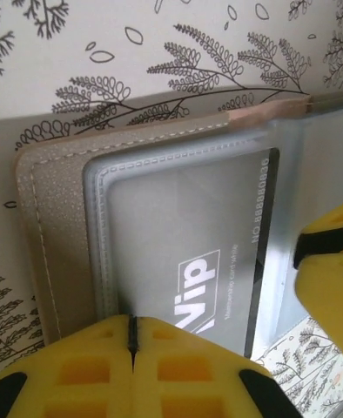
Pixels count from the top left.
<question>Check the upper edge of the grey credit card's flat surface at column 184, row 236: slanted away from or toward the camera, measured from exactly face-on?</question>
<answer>toward</answer>
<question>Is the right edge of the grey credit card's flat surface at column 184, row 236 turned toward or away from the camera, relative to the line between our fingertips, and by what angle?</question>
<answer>away by 30 degrees</answer>
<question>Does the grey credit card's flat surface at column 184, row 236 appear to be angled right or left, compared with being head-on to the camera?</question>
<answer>right</answer>
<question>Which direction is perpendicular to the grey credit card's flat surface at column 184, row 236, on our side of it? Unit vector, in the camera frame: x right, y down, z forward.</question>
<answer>[0.60, 0.30, -0.74]</answer>
